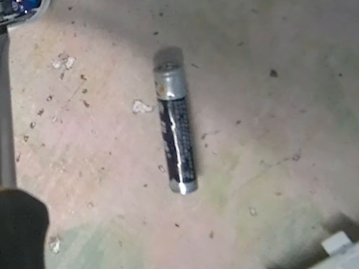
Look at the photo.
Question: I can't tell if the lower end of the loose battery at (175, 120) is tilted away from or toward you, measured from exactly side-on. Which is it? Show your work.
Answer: Ends: lower (184, 194); upper (166, 48)
Axis, upper to lower (right, down, forward): [0.10, 0.94, 0.33]
Result: Away from me

